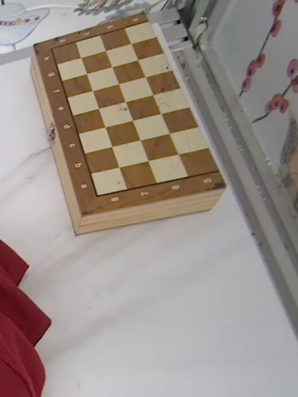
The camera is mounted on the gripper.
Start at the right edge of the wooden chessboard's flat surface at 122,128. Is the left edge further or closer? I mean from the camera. closer
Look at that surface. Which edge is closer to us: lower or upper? the lower edge
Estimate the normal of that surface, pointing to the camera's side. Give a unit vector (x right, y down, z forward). [0.25, -0.60, -0.76]
